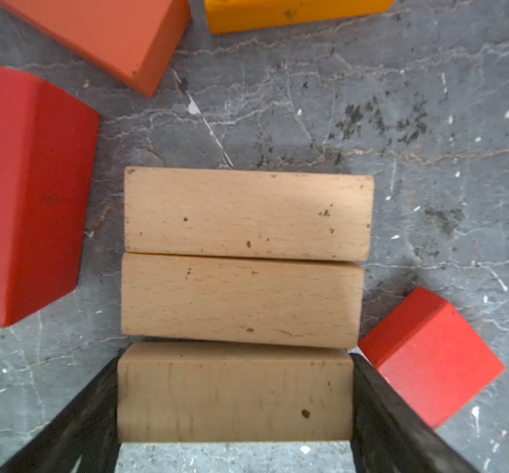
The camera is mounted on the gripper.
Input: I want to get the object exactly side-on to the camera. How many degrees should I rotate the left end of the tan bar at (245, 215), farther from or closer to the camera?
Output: Turn it 1 degree farther from the camera
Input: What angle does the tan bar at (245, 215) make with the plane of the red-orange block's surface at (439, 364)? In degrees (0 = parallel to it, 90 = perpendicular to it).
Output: 2 degrees
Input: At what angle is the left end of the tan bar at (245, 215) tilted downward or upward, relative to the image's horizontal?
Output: 2 degrees upward
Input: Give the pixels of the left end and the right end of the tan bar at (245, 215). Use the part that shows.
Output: (123, 210) and (371, 220)
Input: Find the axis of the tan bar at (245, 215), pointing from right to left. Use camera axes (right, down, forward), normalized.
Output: (-1.00, -0.04, -0.05)
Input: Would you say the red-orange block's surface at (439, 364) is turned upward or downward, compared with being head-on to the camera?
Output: Downward
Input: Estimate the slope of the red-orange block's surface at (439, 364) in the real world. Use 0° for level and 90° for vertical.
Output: 2 degrees
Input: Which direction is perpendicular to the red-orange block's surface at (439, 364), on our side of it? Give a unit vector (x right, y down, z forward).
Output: (0.02, 0.13, -0.99)
